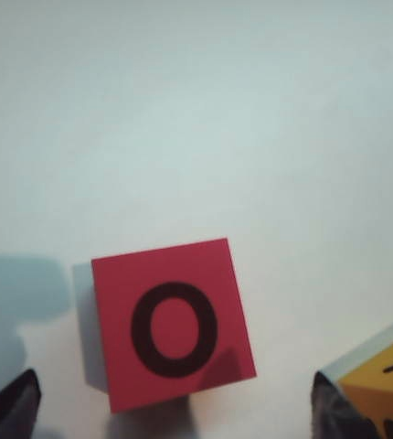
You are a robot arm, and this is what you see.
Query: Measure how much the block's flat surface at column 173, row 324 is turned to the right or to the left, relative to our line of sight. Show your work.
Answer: Normal (right, down, forward): (0.17, -0.28, -0.95)
Result: 7 degrees right
